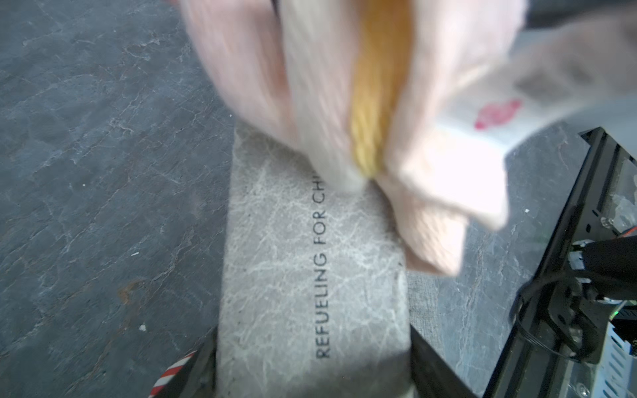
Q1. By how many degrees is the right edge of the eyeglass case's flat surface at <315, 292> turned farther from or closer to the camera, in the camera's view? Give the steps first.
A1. Normal (right, down, forward): x=0.04, y=-0.19, z=-0.98
Result: 2° farther

